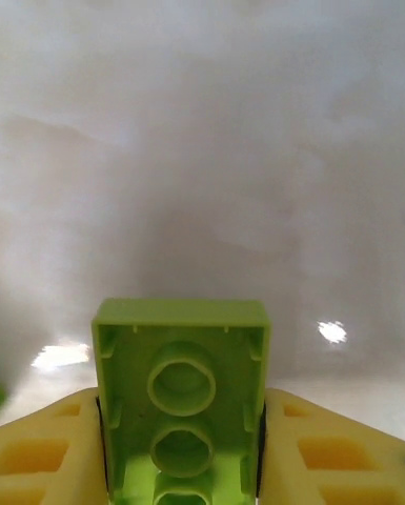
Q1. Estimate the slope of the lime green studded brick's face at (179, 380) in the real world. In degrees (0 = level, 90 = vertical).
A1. 4 deg.

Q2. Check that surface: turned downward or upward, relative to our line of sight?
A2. Down.

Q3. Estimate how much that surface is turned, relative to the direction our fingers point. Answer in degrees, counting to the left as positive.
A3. 2

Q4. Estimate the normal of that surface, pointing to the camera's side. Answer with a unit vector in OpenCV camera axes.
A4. [0.02, 0.21, -0.98]

